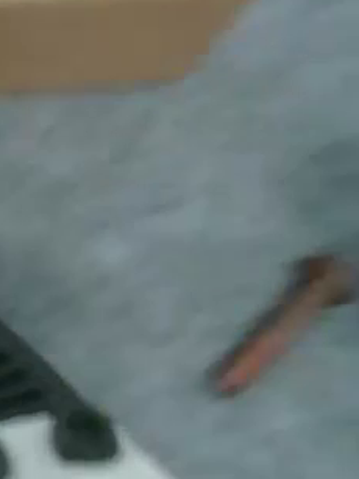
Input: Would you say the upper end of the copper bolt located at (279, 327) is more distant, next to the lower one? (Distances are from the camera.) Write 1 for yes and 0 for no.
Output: 1
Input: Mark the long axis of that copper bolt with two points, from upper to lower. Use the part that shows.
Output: (340, 260) and (219, 391)
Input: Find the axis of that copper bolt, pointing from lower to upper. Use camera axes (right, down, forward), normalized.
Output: (0.57, -0.54, 0.62)
